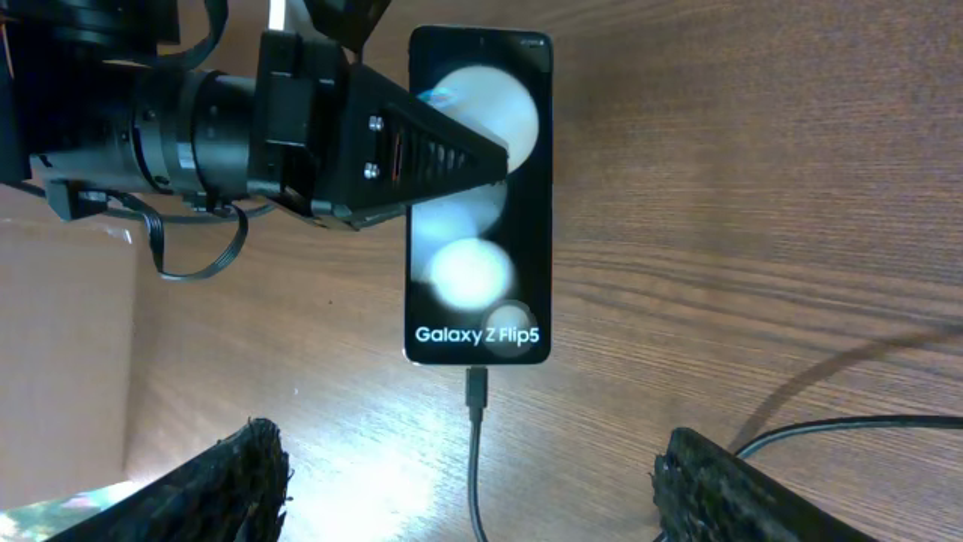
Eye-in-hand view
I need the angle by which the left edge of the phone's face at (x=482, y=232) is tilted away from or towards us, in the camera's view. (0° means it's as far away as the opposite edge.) Towards by 4°.
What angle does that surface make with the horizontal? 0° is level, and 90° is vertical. 41°.
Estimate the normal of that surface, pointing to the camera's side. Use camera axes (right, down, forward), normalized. x=0.07, y=-0.04, z=-1.00
